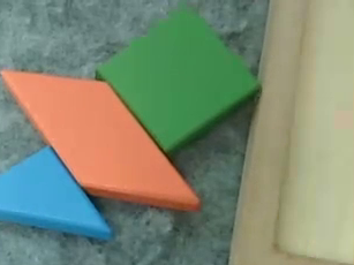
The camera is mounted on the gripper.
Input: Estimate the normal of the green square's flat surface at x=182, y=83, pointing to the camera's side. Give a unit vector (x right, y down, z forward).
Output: (0.19, -0.41, -0.89)
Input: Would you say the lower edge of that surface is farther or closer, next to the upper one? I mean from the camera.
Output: Closer
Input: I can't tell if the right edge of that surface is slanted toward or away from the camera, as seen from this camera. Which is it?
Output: Away from the camera
